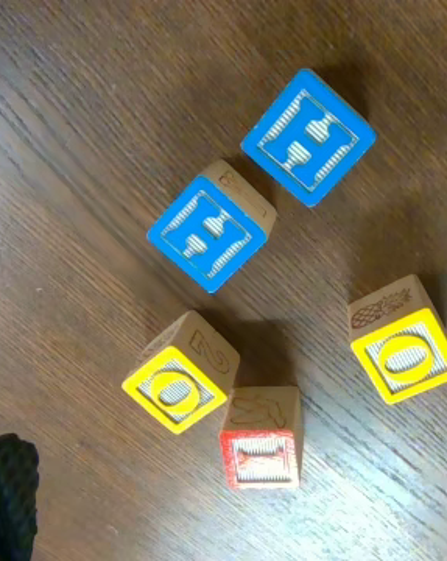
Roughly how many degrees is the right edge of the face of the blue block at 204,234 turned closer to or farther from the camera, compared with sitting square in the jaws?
Closer by 4 deg.
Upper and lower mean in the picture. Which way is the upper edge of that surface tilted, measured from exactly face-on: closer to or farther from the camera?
Closer.
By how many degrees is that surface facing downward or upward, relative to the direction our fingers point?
Up by 6 deg.
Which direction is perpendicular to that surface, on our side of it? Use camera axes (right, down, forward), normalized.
x=-0.19, y=0.35, z=-0.92
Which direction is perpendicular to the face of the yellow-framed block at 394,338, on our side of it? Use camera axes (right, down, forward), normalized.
x=-0.21, y=0.38, z=-0.90
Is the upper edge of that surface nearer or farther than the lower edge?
Nearer.
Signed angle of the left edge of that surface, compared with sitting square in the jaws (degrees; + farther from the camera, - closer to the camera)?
6
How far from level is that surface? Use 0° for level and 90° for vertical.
0 deg.
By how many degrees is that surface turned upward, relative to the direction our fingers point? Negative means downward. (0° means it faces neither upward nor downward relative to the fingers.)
3
